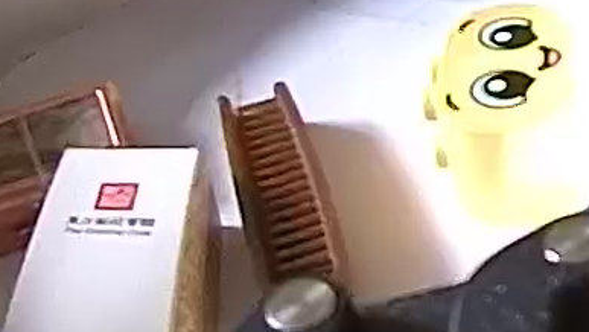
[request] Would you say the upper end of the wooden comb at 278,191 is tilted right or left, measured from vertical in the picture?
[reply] left
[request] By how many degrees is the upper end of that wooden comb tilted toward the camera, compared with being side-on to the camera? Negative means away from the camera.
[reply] -54
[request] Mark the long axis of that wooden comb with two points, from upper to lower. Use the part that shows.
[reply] 251,90 and 310,291
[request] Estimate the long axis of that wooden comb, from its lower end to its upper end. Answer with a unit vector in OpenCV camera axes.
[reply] x=-0.16, y=-0.56, z=0.82
